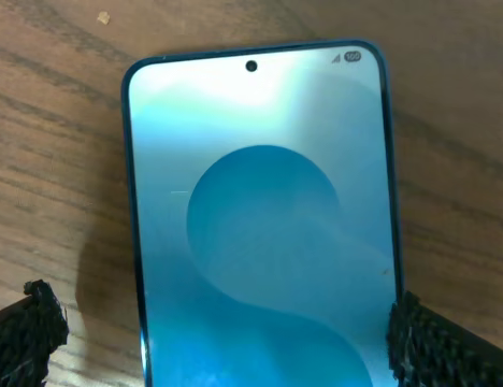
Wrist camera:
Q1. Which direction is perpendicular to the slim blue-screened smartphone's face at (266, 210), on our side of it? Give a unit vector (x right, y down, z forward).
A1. (0.03, -0.02, -1.00)

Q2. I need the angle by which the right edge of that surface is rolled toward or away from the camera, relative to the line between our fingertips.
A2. 3 deg toward the camera.

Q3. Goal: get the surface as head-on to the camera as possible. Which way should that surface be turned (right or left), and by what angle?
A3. Turn it 4 deg left.

